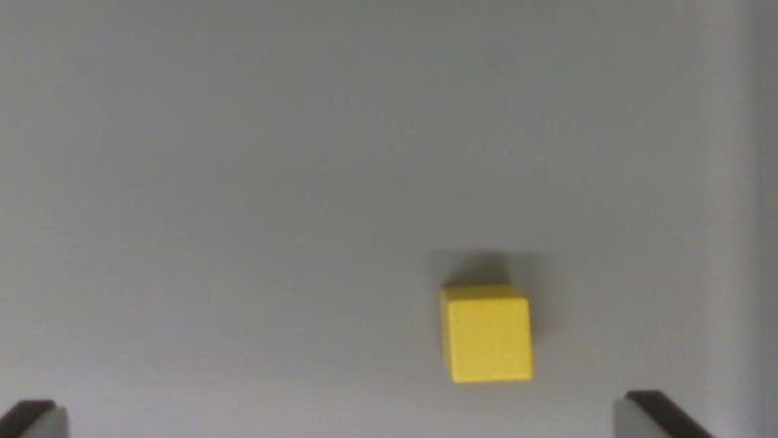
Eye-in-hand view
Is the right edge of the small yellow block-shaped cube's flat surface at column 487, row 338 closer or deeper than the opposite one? deeper
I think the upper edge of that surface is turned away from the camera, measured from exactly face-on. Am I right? no
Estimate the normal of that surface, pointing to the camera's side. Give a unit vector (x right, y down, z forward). (0.08, 0.13, -0.99)
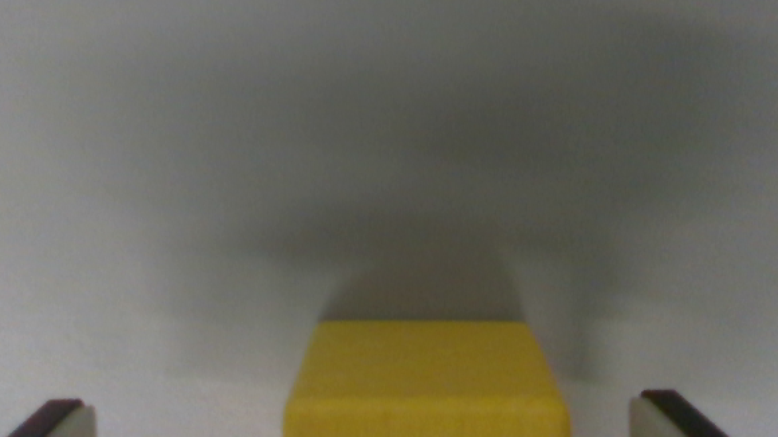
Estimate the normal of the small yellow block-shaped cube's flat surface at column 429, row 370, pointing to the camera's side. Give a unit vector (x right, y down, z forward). (-0.02, -0.98, -0.21)
